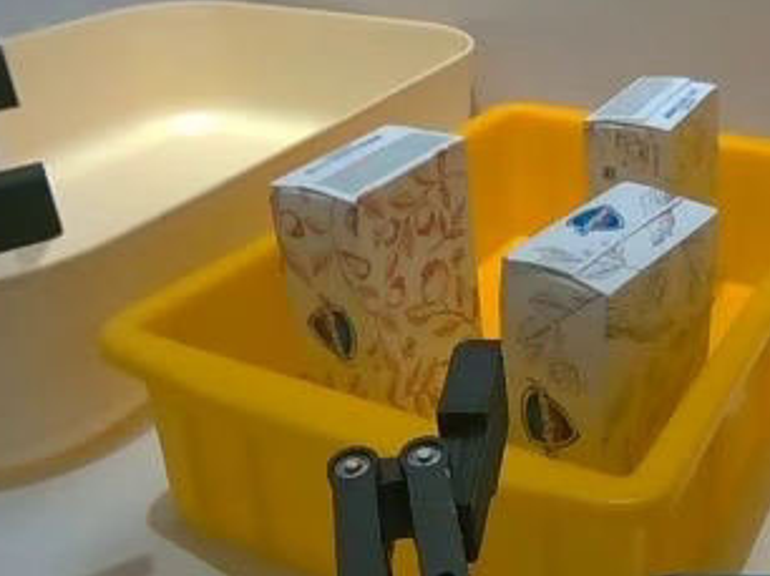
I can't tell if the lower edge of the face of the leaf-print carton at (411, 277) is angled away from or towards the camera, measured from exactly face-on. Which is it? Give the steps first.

Normal (right, down, forward): (0.78, 0.19, -0.59)
Result: Away.

